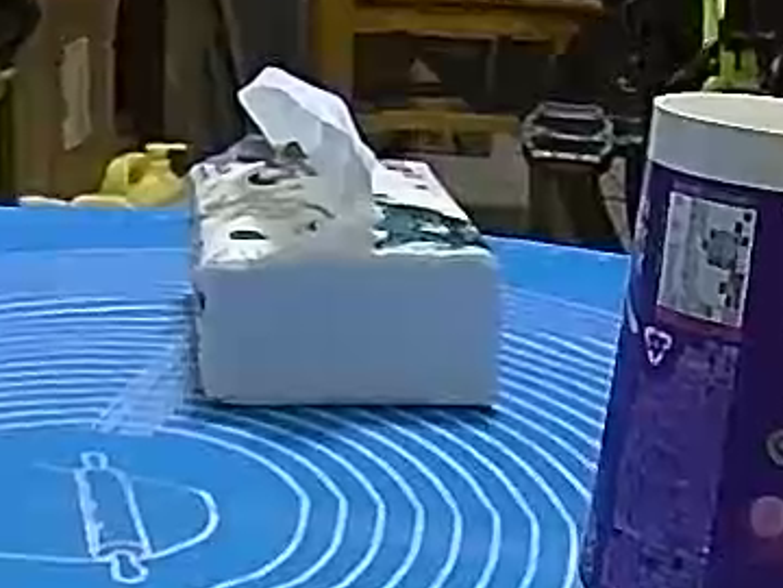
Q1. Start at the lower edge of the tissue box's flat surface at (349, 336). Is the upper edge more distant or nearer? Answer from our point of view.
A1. nearer

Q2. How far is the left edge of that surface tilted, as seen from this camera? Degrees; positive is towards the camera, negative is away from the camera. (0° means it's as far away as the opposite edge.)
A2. 6

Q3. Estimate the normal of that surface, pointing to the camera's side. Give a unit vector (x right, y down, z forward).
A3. (0.12, 0.25, -0.96)

